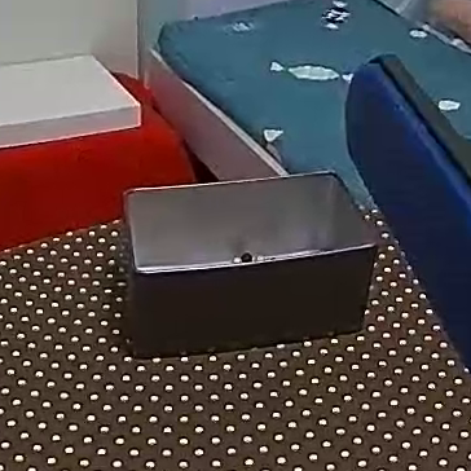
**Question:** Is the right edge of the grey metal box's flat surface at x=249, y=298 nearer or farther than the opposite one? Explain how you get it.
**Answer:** Normal (right, down, forward): x=0.20, y=0.57, z=-0.80
Result: Farther

